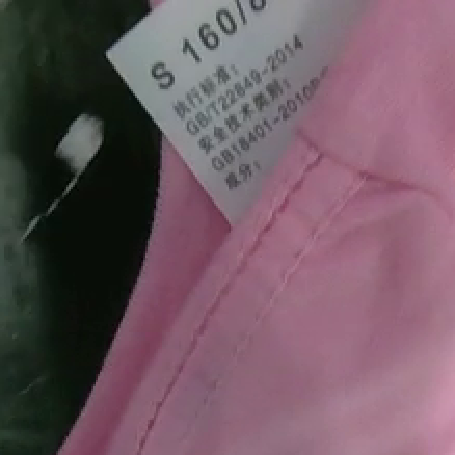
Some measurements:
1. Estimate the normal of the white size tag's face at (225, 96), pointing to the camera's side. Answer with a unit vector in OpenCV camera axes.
[0.06, 0.25, -0.97]
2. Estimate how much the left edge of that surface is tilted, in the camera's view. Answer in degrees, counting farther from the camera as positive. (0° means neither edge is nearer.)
-4
